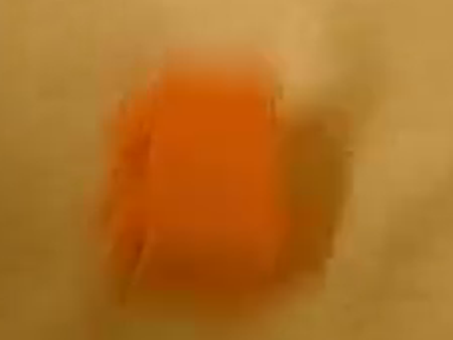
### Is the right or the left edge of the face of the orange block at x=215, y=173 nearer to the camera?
left

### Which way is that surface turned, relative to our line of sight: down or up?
up

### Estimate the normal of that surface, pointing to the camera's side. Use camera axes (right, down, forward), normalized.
(0.22, -0.47, -0.85)

